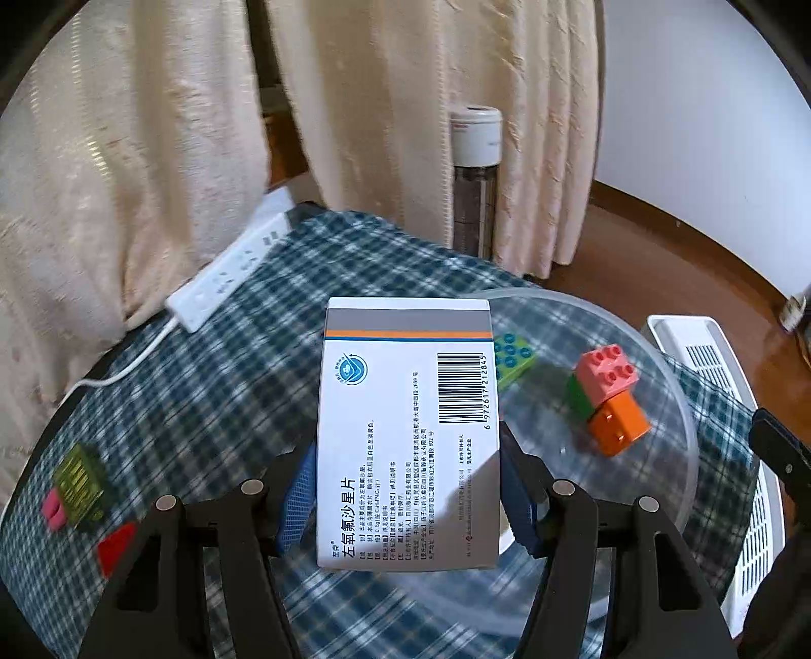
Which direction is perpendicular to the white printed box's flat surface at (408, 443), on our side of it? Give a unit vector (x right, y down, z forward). (0.06, -0.40, -0.91)
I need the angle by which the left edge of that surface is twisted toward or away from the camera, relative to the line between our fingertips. Toward by 3°
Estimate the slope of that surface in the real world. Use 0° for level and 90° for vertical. 20°
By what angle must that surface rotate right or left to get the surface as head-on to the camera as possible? Turn it left by 4°
